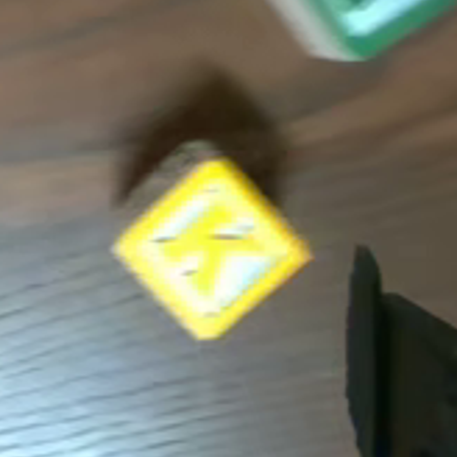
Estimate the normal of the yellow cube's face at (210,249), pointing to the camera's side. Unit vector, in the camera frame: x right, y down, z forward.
(0.16, 0.22, -0.96)
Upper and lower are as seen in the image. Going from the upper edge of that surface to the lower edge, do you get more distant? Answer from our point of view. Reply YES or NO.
YES
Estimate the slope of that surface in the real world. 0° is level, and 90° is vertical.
1°
